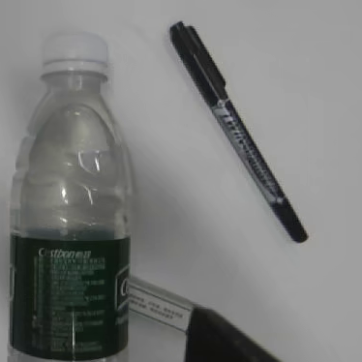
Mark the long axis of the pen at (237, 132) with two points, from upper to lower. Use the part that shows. (175, 24) and (301, 242)
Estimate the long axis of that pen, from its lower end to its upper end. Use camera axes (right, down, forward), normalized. (-0.50, -0.85, -0.16)
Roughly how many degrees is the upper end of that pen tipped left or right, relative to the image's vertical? 30° left
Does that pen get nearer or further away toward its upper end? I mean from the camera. nearer
